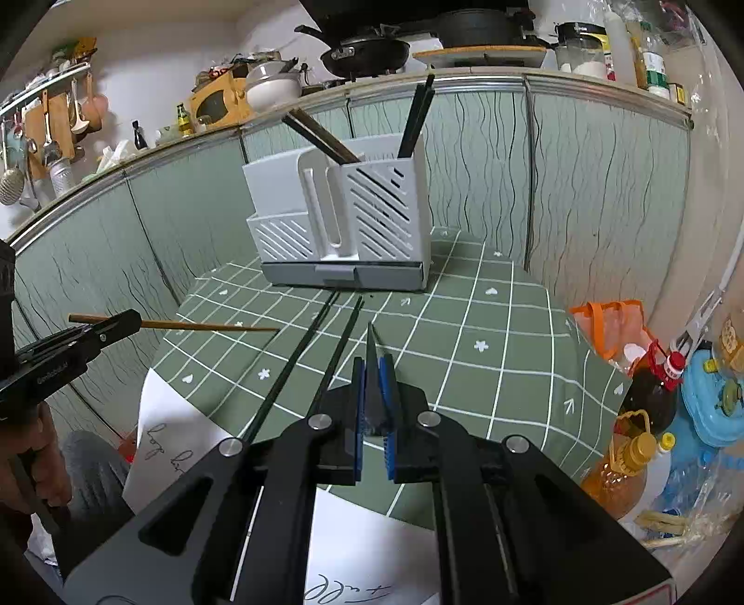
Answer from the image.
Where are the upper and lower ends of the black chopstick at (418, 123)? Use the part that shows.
(432, 88) and (403, 159)
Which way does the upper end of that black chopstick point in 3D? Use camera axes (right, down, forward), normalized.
[0.18, -0.28, -0.94]
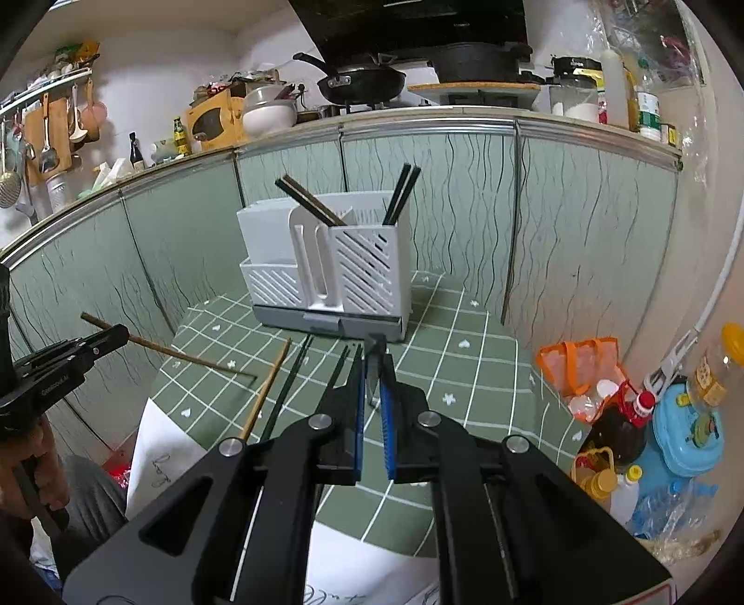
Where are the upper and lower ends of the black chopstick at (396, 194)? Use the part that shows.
(408, 163) and (384, 225)
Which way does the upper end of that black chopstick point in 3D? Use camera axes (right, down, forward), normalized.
[0.19, -0.39, -0.90]
